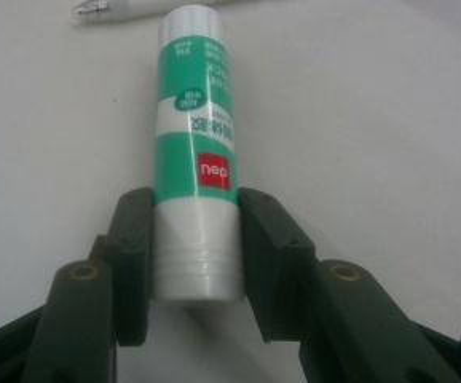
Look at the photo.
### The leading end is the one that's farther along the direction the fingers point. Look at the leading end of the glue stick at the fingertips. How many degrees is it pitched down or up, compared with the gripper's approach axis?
Up by 53 degrees.

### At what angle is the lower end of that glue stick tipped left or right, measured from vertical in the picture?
0 degrees.

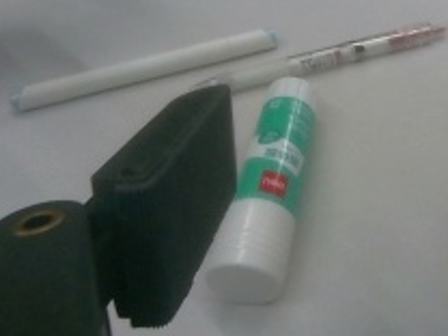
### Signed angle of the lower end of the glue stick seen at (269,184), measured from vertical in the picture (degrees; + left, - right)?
14

